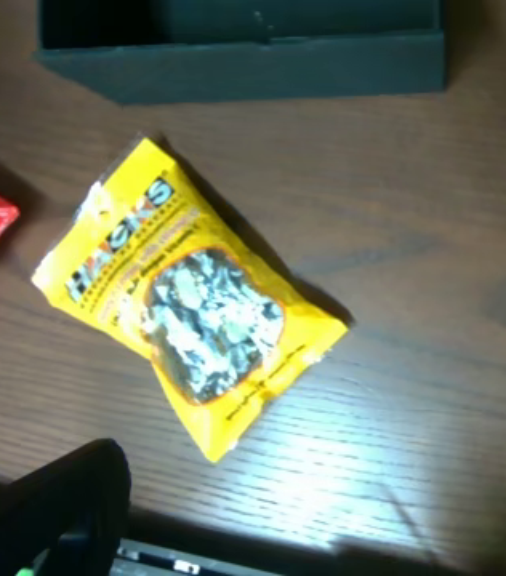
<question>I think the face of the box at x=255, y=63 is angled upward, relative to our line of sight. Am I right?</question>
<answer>No.</answer>
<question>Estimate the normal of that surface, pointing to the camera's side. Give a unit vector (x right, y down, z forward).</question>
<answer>x=0.01, y=1.00, z=0.05</answer>
